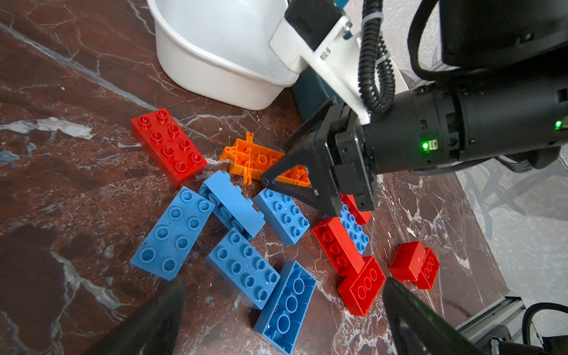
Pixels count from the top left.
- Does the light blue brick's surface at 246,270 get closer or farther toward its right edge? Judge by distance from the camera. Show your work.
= Normal (right, down, forward): x=0.53, y=-0.39, z=-0.75
Result: farther
